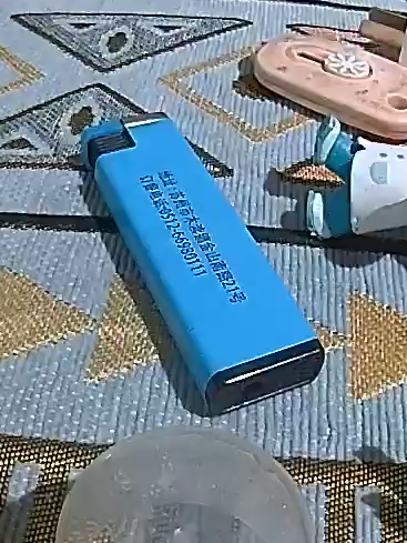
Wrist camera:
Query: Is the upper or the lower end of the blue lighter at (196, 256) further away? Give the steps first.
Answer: Ends: upper (117, 110); lower (272, 404)
Axis, lower to upper (right, down, forward): x=-0.37, y=-0.71, z=0.60
Result: Upper.
